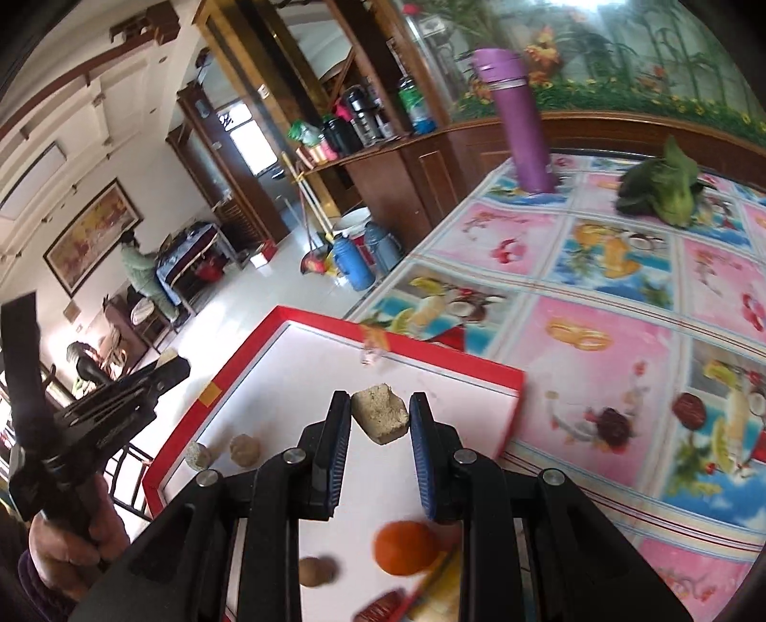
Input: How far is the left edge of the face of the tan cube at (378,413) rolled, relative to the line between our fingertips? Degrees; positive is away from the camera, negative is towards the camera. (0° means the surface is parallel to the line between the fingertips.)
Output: 6
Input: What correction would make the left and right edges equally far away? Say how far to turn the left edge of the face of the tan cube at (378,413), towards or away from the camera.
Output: turn it towards the camera by 6°
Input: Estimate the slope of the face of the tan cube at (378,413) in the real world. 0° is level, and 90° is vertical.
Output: 16°
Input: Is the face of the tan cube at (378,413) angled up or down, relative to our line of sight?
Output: up
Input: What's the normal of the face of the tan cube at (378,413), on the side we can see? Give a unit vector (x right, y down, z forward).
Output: x=-0.09, y=-0.68, z=-0.73
